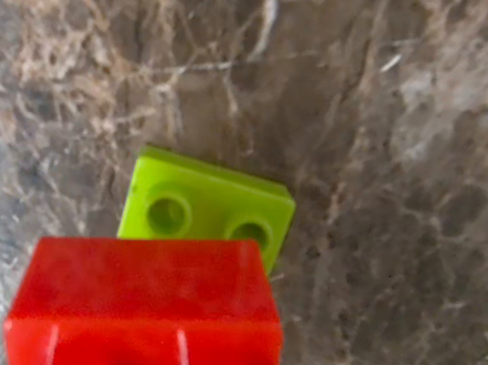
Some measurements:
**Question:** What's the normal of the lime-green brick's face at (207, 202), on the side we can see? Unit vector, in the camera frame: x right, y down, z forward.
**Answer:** x=0.15, y=0.26, z=-0.95

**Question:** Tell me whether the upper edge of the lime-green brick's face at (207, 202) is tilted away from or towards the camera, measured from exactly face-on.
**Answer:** towards the camera

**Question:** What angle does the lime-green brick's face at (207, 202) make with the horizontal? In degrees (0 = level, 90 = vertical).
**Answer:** 2°

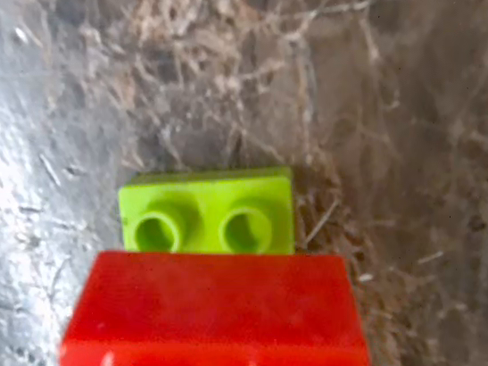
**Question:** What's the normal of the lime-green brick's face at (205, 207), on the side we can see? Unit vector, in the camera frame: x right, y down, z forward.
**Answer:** x=-0.11, y=0.12, z=-0.99

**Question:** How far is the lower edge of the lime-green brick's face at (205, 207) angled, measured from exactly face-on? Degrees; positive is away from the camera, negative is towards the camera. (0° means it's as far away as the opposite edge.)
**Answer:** 9

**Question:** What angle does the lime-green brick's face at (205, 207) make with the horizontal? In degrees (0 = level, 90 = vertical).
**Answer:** 6°

